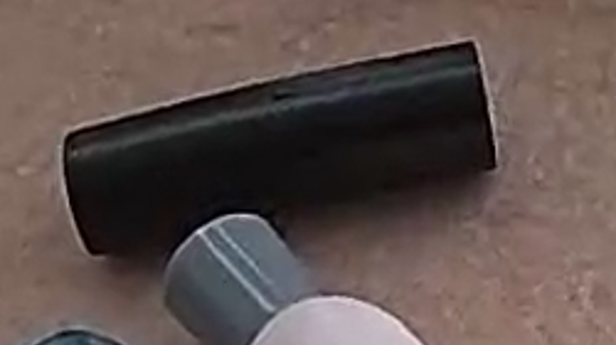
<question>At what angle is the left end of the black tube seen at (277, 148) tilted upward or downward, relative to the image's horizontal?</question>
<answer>down by 12°</answer>
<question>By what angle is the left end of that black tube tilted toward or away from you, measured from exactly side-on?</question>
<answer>away by 6°</answer>
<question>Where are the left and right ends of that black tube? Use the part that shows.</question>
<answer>(66, 198) and (490, 106)</answer>
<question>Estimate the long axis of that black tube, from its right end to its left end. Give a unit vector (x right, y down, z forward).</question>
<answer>(-0.98, 0.20, 0.09)</answer>
